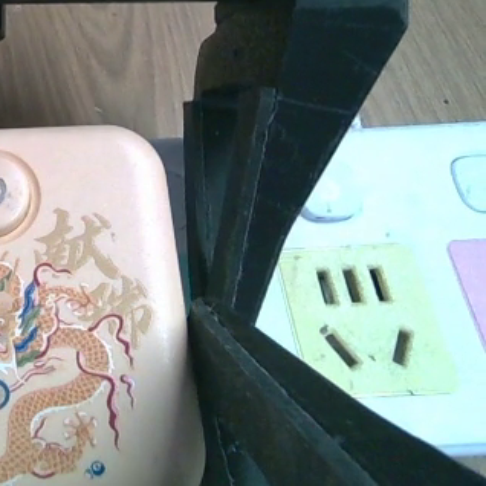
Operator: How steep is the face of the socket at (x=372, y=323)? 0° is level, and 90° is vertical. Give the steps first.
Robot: Normal (right, down, forward): [0.32, -0.27, -0.91]
Up: [0.32, -0.27, -0.91]
Result: 0°.
